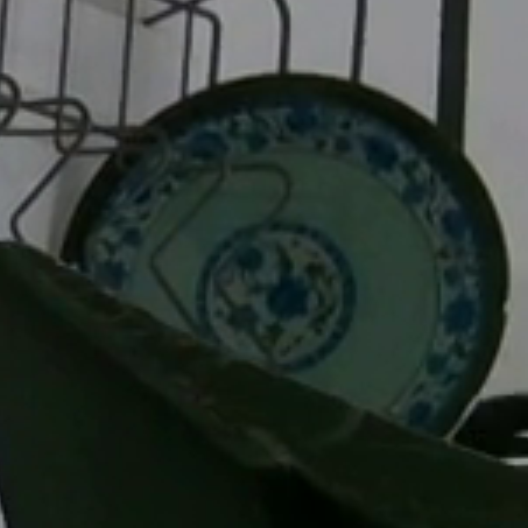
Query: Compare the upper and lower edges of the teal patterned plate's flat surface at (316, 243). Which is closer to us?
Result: The lower edge.
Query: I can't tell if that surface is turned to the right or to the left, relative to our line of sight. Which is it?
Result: To the left.
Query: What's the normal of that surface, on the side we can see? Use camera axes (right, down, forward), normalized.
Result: (-0.36, -0.21, -0.91)
